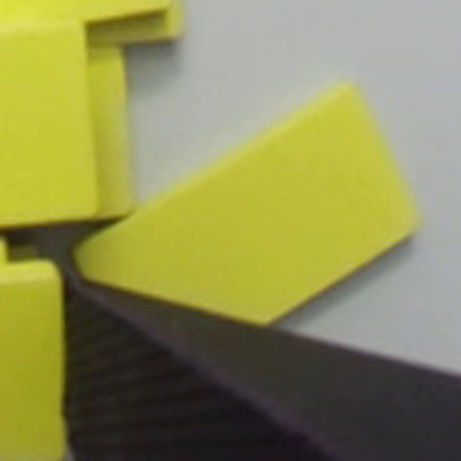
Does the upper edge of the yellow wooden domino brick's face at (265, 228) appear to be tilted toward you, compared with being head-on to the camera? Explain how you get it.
Normal (right, down, forward): [0.22, 0.16, -0.96]
Result: Yes

